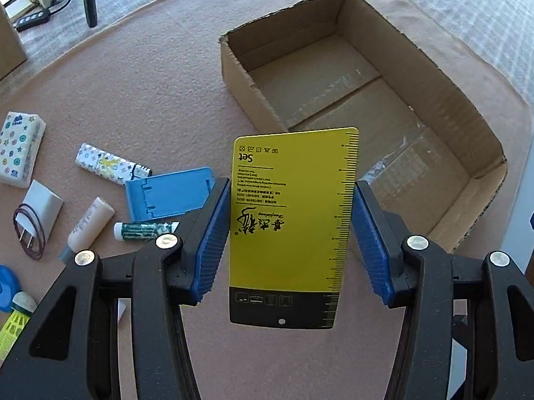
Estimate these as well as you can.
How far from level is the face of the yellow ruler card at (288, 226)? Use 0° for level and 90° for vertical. 25 degrees.
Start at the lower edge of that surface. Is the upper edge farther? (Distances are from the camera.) No.
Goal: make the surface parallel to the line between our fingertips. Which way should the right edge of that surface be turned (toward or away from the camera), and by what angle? Turn it 5 degrees away from the camera.
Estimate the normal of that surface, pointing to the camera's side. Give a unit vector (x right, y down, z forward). (-0.16, 0.13, -0.98)
